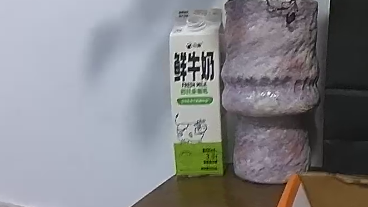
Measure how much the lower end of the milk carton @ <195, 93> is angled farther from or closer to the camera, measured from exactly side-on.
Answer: 5° farther from the camera.
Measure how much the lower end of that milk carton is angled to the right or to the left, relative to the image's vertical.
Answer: 3° to the right.
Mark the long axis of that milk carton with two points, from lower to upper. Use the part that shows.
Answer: <202, 176> and <194, 9>
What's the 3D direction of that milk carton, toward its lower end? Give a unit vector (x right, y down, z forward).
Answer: (0.07, 0.99, 0.11)
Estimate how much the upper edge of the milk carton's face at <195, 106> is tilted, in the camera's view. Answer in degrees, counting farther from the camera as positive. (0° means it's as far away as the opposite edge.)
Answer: -8
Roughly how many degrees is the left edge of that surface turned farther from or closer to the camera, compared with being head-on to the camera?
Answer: 12° farther from the camera.
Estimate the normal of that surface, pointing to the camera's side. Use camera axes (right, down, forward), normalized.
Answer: (-0.23, 0.13, -0.96)
